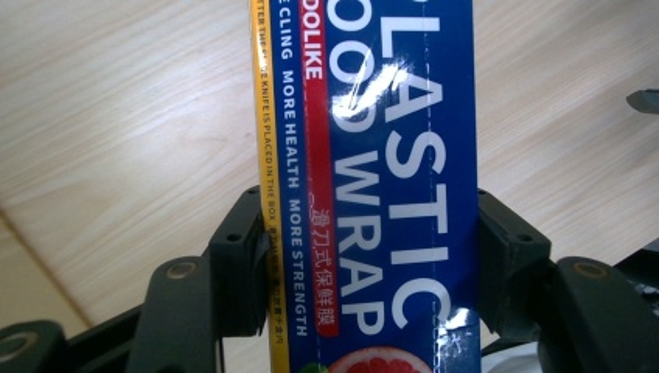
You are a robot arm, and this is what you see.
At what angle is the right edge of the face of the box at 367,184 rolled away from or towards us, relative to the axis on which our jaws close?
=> 3 deg away
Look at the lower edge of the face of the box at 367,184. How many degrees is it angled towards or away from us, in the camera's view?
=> 1 deg away
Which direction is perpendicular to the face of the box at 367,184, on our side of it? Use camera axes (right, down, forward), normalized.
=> (0.05, 0.02, -1.00)
